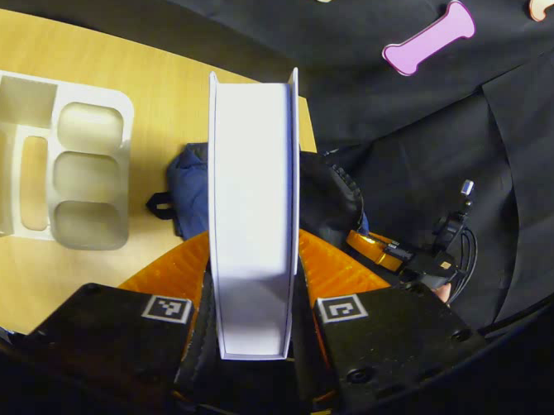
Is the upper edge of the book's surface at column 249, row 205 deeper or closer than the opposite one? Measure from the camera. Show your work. Normal (right, down, forward): x=0.06, y=0.19, z=-0.98
Result: closer
